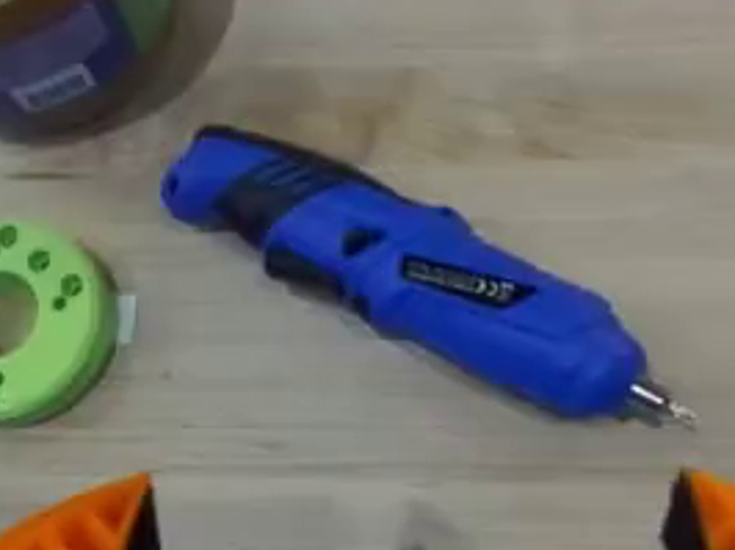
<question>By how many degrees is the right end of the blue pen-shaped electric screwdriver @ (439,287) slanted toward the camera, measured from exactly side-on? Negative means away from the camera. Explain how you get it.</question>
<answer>Ends: right (693,422); left (180,149)
Axis, left to right (right, down, forward): (0.82, 0.44, -0.37)
Result: 20</answer>
